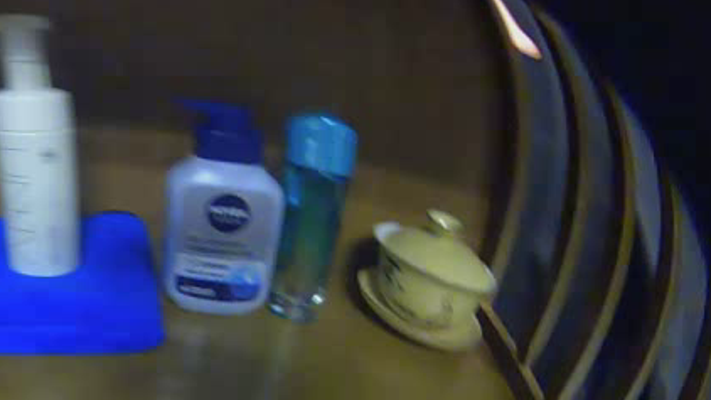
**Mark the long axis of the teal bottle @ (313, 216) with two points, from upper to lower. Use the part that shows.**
(321, 112) and (292, 320)

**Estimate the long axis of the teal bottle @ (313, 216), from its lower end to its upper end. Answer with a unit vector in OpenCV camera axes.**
[0.23, -0.92, -0.33]

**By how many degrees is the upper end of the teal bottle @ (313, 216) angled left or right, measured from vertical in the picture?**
Right by 8 degrees.

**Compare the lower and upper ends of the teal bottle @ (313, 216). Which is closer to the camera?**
Upper.

